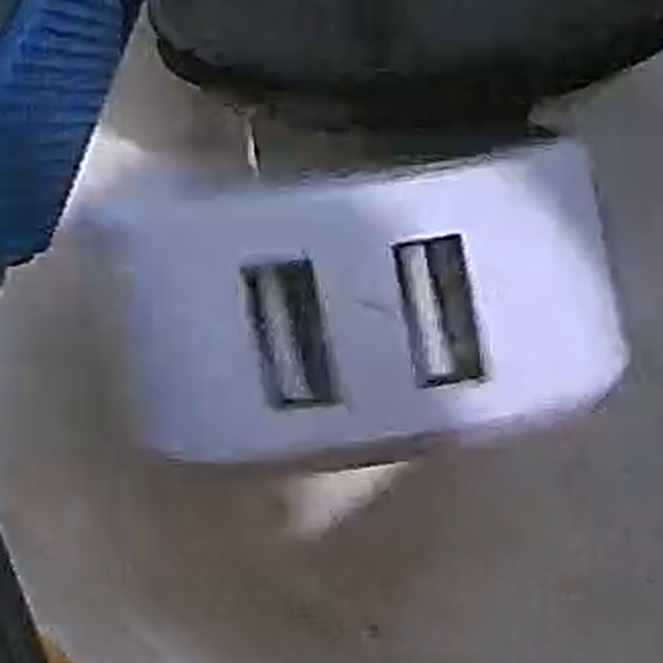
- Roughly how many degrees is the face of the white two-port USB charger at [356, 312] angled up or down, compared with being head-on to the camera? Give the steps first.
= Normal (right, down, forward): (0.08, 0.12, -0.99)
Result: 6 degrees down
